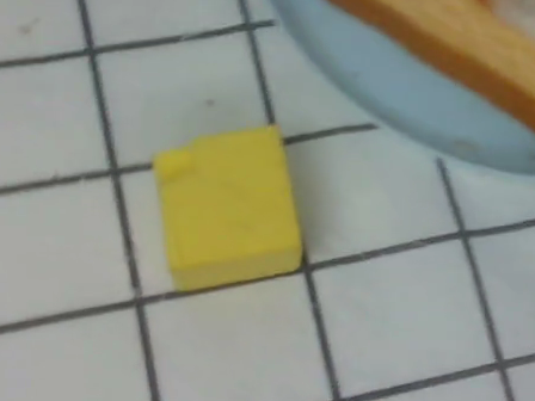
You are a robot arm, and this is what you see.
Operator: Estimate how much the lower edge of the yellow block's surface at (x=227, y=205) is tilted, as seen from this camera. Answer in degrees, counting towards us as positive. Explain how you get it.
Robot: Normal (right, down, forward): x=0.01, y=-0.29, z=-0.96
Result: 17
